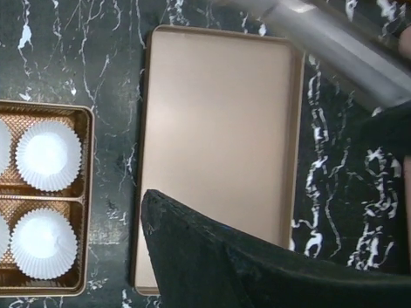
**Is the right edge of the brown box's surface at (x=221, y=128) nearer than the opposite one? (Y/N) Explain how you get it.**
Normal (right, down, forward): [0.52, 0.03, -0.85]
Result: N

